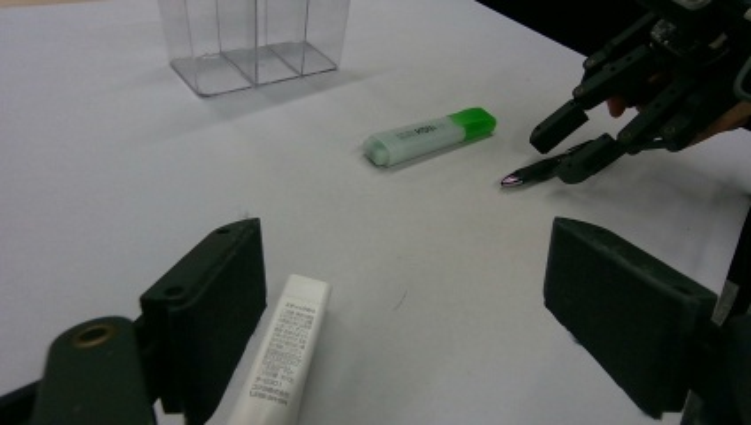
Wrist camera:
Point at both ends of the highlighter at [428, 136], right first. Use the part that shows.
[494, 117] and [365, 154]
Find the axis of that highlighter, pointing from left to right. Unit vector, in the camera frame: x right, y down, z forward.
[0.78, -0.31, 0.54]
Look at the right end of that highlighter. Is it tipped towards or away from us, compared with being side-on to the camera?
away
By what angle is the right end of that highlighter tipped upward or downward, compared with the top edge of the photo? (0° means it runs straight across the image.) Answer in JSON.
{"direction": "up", "degrees": 16}
